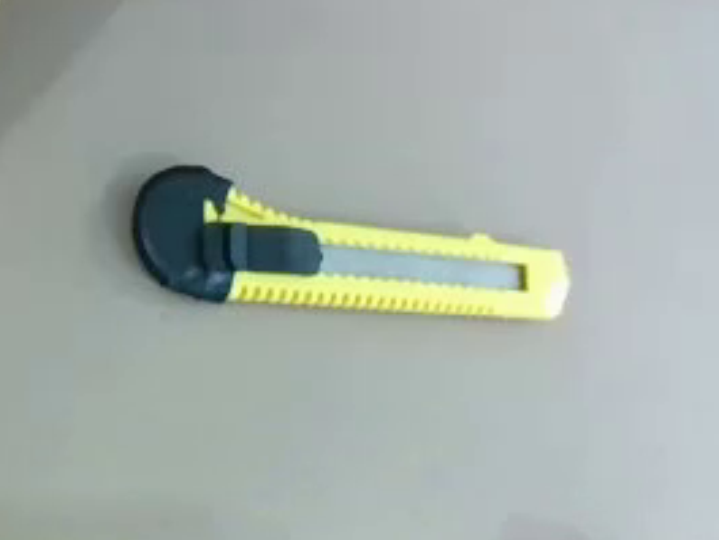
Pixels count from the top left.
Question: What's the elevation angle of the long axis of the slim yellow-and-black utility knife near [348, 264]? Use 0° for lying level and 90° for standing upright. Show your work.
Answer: Ends: left [130, 236]; right [566, 295]
Axis, right to left (right, down, forward): (-0.87, -0.11, -0.49)
Up: (0.46, -0.22, -0.86)
Result: 2°.

